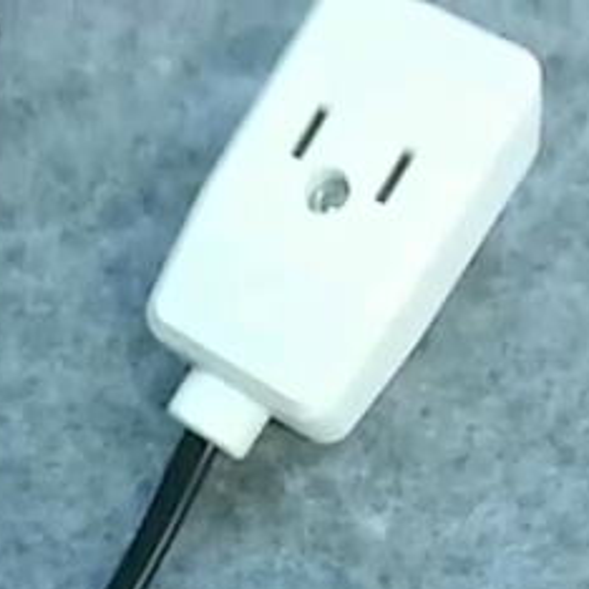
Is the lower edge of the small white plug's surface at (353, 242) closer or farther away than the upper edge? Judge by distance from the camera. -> closer
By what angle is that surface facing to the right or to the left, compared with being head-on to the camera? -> 5° left
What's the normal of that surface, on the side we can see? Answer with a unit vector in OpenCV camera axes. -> x=-0.12, y=-0.34, z=-0.93
